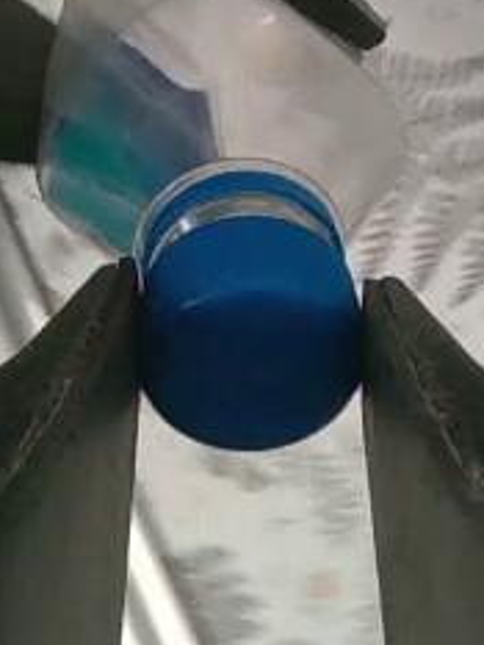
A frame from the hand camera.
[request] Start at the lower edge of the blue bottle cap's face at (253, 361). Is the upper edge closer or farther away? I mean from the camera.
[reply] closer
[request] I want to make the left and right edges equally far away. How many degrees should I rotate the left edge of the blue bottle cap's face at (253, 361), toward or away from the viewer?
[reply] turn it 7° away from the viewer
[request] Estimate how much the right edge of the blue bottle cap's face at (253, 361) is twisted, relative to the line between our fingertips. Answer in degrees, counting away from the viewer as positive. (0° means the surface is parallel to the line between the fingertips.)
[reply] 7
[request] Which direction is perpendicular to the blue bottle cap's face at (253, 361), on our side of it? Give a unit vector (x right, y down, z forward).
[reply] x=0.09, y=0.60, z=-0.80
